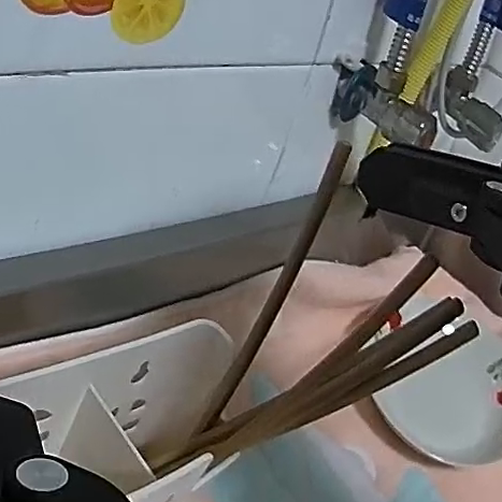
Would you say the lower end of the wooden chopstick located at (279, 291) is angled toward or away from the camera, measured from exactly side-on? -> Away from the camera
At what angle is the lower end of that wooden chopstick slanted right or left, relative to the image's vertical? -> Left by 27 degrees
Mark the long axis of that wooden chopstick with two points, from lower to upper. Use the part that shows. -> (199, 433) and (346, 142)
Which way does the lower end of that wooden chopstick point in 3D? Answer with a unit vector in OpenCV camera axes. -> x=-0.41, y=0.87, z=0.28
